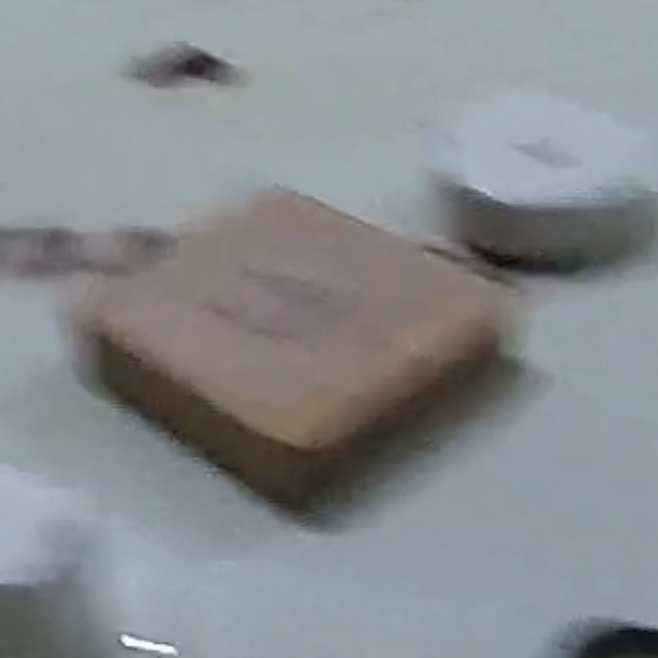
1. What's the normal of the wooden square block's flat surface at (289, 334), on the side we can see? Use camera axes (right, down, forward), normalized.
(-0.08, -0.81, -0.59)
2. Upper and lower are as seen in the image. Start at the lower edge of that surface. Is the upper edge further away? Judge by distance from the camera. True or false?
true
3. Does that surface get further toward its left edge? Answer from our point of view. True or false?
true
